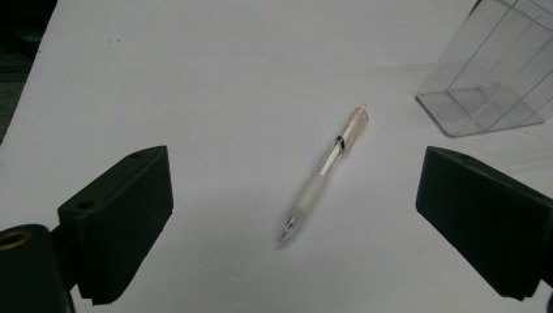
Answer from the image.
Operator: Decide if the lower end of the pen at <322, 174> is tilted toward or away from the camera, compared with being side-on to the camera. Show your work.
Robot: Ends: lower <278, 240>; upper <367, 106>
Axis, upper to lower (right, down, forward): x=-0.54, y=0.65, z=-0.53
Result: toward the camera
